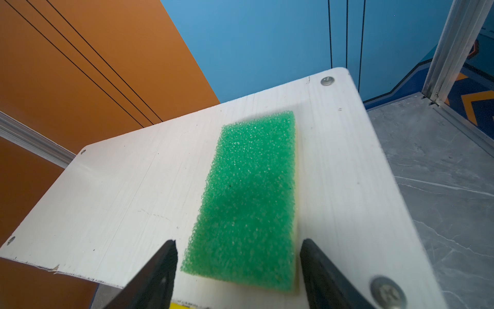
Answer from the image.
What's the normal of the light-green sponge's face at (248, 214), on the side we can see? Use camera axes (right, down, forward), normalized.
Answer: x=-0.40, y=-0.57, z=-0.72
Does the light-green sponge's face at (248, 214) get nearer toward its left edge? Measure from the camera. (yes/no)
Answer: no
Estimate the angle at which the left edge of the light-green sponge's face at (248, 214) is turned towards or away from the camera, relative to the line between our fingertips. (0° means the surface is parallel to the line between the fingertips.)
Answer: 25° away
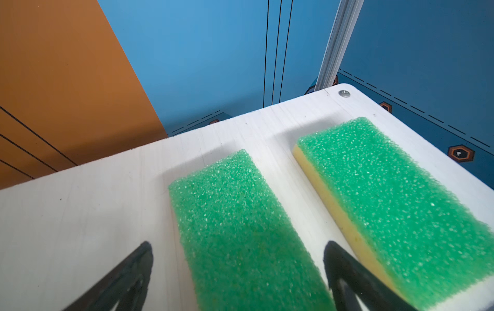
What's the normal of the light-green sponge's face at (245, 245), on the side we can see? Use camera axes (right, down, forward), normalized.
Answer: x=-0.06, y=-0.59, z=-0.80
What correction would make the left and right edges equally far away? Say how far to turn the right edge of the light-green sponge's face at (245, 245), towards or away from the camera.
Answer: turn it 4° away from the camera
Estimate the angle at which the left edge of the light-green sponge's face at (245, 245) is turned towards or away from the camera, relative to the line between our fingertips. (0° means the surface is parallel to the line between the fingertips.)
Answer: 6° away
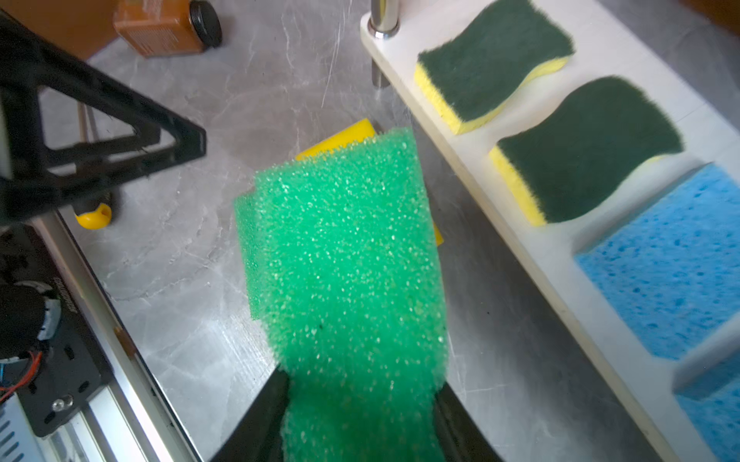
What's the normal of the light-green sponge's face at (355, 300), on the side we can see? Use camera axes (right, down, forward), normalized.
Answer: x=-0.10, y=-0.22, z=-0.97
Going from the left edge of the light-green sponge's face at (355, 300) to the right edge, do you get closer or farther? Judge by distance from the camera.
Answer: closer
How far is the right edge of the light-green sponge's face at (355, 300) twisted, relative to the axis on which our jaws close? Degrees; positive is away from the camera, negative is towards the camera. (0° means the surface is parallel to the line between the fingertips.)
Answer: -8
